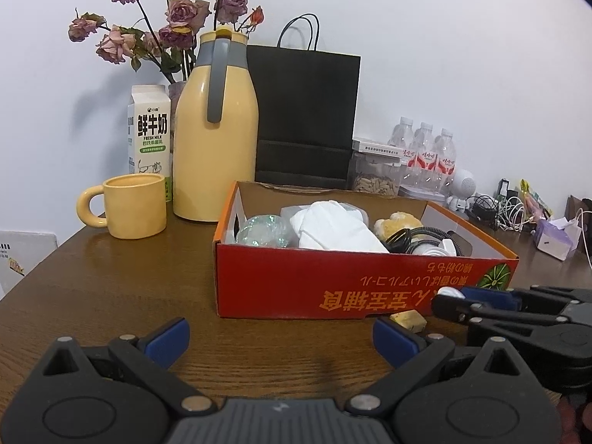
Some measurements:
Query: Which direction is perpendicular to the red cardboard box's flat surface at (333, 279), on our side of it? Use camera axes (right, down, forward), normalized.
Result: x=0.12, y=0.39, z=-0.91
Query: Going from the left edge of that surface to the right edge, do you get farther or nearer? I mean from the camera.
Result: Farther
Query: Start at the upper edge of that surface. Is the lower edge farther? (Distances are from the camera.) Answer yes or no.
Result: Yes
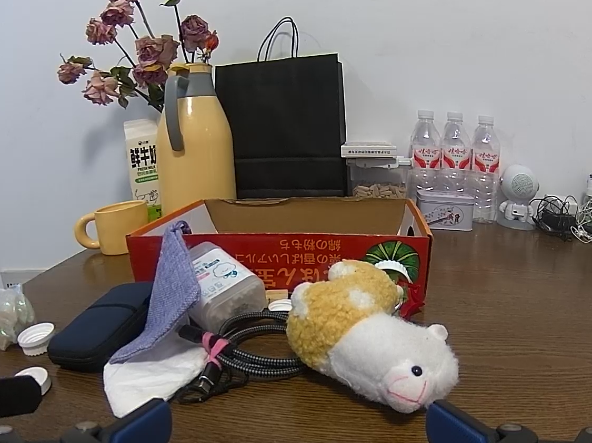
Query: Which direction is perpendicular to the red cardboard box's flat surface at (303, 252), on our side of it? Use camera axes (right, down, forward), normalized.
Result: x=-0.17, y=0.26, z=-0.95
